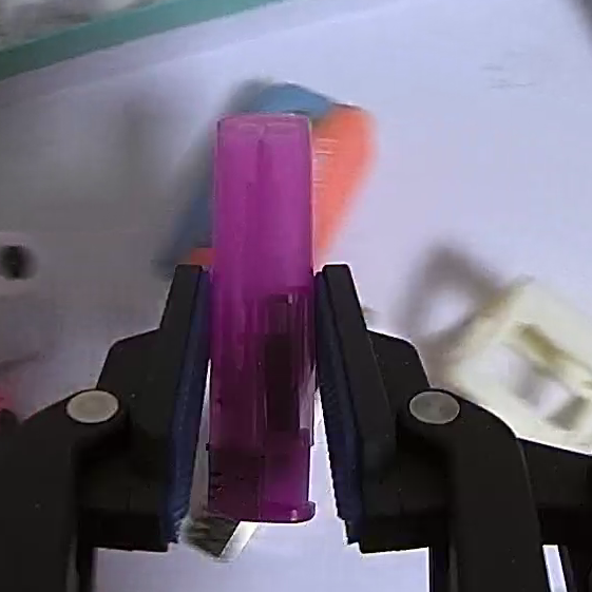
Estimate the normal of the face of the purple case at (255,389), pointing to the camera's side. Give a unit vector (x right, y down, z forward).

[0.00, -0.02, -1.00]

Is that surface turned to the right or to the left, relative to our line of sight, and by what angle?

3° left

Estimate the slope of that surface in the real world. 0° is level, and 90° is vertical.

7°

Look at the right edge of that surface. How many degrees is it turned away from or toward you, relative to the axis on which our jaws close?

4° toward

